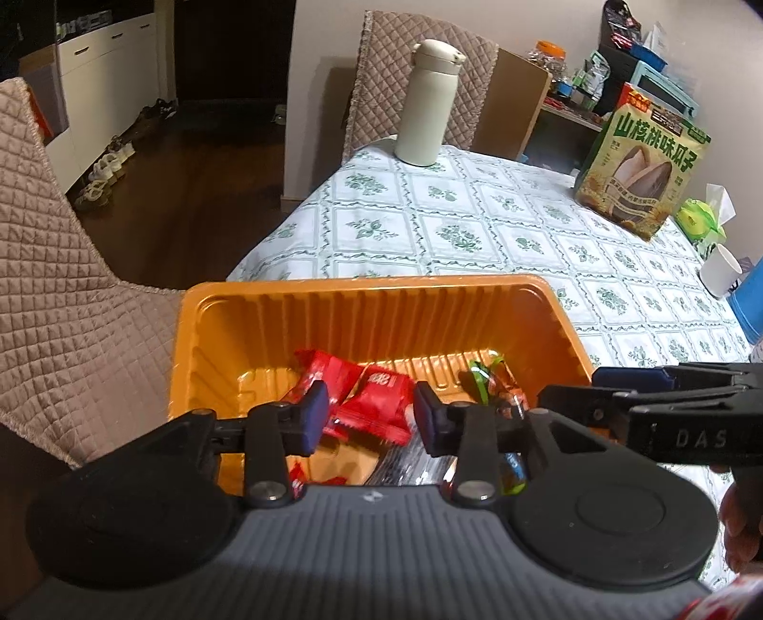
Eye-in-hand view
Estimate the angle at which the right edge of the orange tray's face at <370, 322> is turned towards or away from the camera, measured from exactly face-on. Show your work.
Normal (right, down, forward): [0.25, 0.60, -0.76]
Result: Away by 17 degrees
